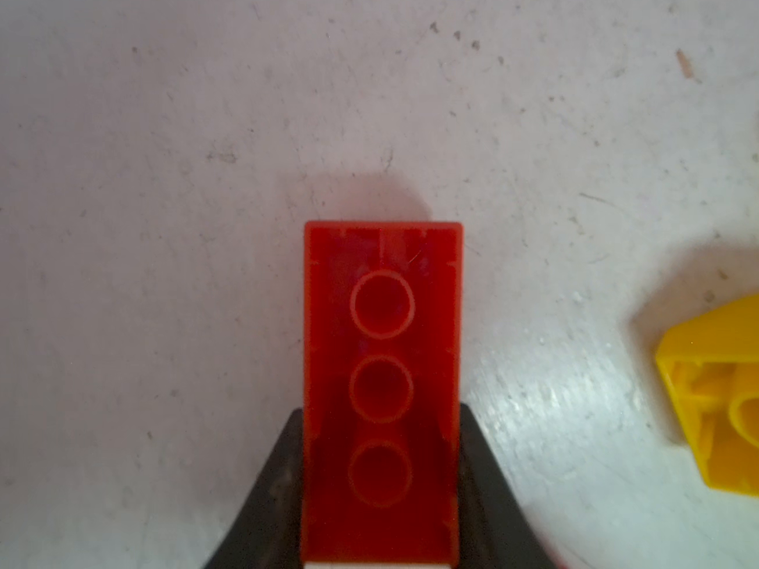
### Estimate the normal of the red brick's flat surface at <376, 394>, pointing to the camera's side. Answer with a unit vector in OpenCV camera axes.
[0.00, 0.11, -0.99]

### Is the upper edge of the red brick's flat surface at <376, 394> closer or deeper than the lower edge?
closer

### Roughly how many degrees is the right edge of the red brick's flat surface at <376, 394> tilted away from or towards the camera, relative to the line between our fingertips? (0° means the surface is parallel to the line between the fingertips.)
towards by 3 degrees

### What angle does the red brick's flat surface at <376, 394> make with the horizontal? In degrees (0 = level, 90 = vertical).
4 degrees

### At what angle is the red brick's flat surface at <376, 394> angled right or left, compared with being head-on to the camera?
left by 1 degree

